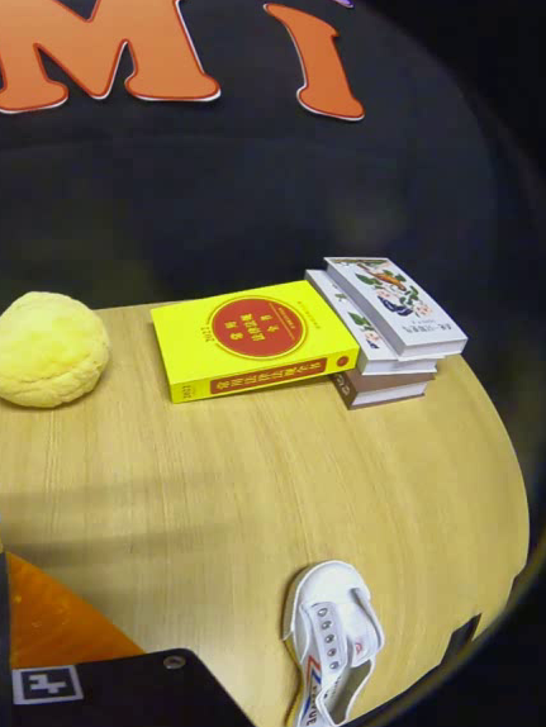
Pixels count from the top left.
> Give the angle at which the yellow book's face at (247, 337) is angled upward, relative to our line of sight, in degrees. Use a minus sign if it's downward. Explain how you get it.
Normal (right, down, forward): [0.07, -0.70, -0.71]
Result: 49
